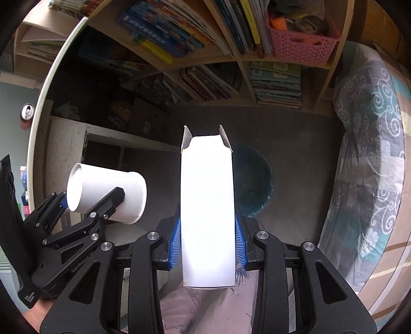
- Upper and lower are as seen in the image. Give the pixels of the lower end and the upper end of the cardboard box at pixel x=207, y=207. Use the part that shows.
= x=208, y=288 and x=206, y=125
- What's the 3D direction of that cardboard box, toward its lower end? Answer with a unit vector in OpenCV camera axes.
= x=0.01, y=0.95, z=-0.32
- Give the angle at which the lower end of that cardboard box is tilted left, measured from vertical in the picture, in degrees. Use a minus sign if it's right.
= -1
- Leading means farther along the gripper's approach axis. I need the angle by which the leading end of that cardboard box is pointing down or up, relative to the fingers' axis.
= 57 deg up
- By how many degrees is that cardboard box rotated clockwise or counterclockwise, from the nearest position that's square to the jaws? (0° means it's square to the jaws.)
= 1 deg counterclockwise
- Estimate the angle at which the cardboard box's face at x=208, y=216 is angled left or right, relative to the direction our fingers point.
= 5 deg left
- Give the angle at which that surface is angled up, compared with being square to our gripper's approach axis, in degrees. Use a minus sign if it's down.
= 33
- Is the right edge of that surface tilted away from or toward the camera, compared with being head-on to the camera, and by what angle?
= 3 deg toward
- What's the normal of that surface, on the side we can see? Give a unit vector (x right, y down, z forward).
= x=-0.08, y=-0.31, z=-0.95
